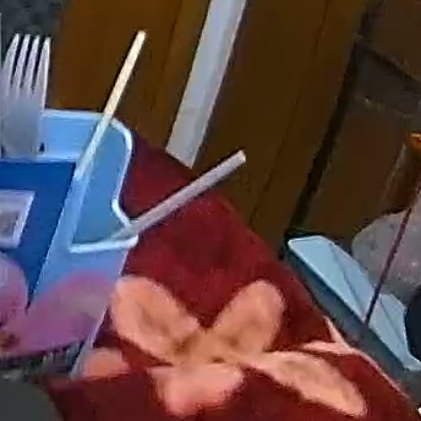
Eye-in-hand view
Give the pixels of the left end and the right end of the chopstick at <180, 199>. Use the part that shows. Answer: <113, 242> and <245, 155>
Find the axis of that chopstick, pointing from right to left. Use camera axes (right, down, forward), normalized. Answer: (-0.83, 0.51, 0.22)
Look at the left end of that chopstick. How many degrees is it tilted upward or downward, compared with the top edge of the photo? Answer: 33 degrees downward
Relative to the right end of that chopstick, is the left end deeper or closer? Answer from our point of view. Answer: Deeper
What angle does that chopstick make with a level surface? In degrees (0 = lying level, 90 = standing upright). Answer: 55 degrees
